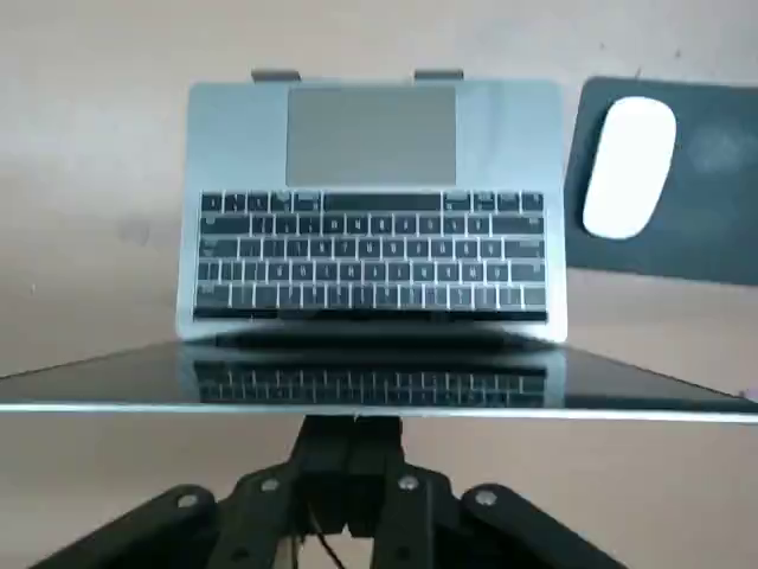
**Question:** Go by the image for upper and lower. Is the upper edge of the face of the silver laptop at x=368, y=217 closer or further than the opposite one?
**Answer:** Further.

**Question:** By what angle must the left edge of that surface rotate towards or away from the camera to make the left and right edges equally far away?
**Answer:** Turn it towards the camera by 5 degrees.

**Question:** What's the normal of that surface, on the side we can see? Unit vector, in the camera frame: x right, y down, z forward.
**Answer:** x=-0.07, y=-0.08, z=-0.99

